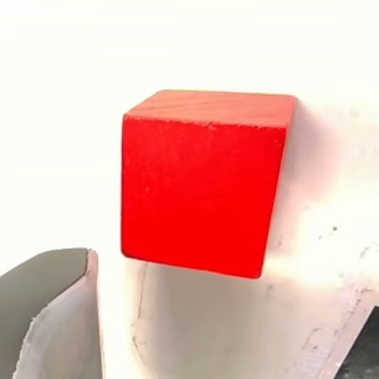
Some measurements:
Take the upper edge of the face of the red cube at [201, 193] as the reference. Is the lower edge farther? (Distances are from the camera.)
yep

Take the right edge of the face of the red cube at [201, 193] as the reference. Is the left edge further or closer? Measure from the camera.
further

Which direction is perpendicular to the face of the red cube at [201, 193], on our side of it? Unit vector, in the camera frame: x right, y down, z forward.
x=-0.22, y=0.29, z=-0.93

